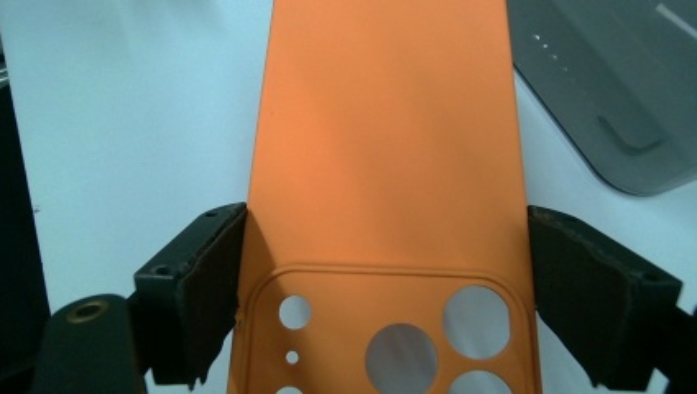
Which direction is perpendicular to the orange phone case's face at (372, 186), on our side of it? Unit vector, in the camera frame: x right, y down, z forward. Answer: (0.00, -0.28, -0.96)
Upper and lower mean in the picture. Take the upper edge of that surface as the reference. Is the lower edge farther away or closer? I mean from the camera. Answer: closer
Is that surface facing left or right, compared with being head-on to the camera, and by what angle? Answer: 4° right
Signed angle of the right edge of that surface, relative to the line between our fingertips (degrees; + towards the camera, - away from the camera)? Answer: 1
